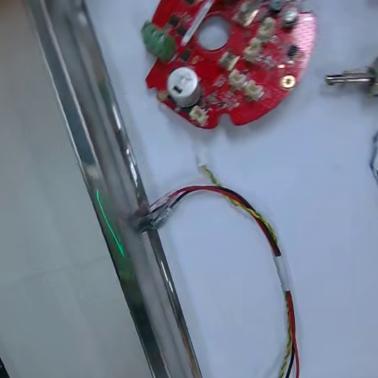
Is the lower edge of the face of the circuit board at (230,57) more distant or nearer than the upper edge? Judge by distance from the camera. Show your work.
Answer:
Normal (right, down, forward): x=-0.18, y=-0.12, z=-0.98
Result: Nearer
